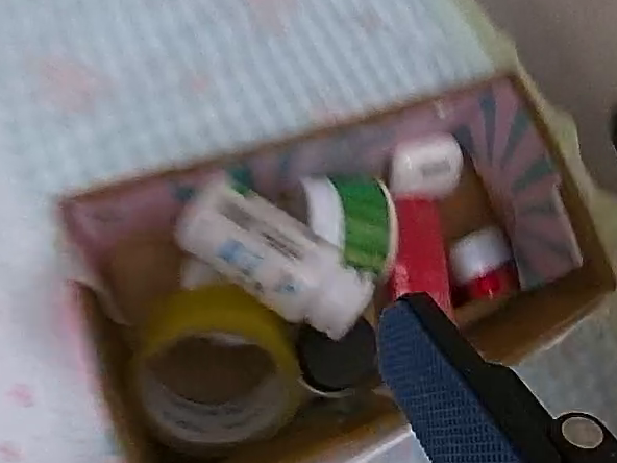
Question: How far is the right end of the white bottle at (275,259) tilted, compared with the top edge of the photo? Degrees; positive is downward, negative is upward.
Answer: 34

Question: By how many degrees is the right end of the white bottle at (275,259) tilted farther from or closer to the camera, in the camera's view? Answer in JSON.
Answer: {"direction": "farther", "degrees": 6}

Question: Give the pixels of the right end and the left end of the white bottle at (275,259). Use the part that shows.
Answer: (360,316) and (190,201)

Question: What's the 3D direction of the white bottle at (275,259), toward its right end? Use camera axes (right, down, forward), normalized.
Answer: x=0.82, y=0.55, z=0.13

